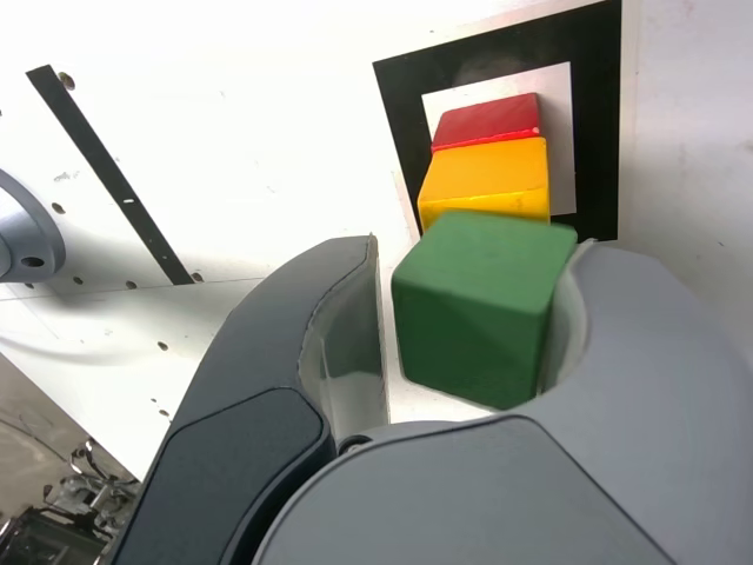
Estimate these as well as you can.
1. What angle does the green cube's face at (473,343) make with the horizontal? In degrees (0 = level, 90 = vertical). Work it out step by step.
Normal (right, down, forward): [-0.44, 0.47, -0.77]
Up: [-0.24, 0.63, -0.74]
Result: 15 degrees
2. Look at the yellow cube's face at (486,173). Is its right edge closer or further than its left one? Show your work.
Normal (right, down, forward): [-0.28, -0.75, -0.60]
Result: closer
